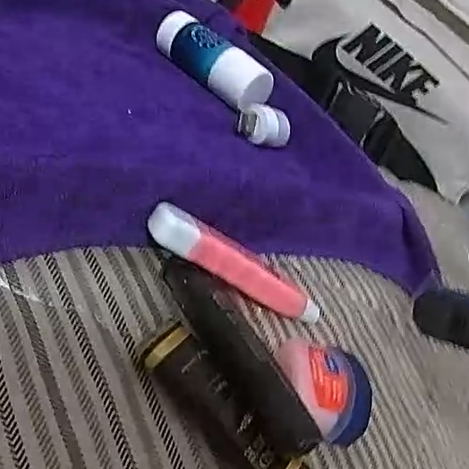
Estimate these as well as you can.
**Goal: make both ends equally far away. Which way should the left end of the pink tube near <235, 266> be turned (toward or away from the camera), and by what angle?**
Turn it 39 degrees away from the camera.

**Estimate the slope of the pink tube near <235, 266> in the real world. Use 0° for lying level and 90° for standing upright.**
13 degrees.

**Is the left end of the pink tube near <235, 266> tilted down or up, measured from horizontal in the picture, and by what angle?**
32 degrees up.

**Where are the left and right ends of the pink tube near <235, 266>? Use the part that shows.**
<150, 215> and <317, 321>

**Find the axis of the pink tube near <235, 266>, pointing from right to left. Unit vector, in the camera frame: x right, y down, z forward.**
(-0.69, -0.41, -0.59)

